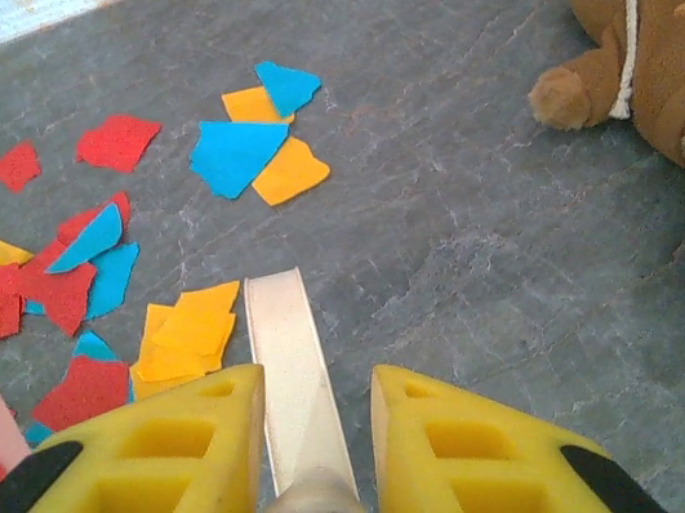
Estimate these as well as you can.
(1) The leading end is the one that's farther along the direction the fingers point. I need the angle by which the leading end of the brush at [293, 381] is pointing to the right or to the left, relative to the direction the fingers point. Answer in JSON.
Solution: {"direction": "left", "degrees": 16}
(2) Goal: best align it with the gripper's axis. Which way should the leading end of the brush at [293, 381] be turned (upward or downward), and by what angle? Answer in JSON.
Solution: {"turn": "down", "degrees": 33}
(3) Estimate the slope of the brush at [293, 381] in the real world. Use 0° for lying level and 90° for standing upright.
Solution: 3°
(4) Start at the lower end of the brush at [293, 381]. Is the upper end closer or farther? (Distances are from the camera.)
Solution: farther
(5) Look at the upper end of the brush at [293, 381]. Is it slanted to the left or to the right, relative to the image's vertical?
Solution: left
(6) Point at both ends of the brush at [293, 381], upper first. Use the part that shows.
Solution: [270, 274] and [320, 503]
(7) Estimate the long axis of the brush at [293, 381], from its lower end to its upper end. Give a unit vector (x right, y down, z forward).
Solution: x=-0.26, y=-0.88, z=0.39
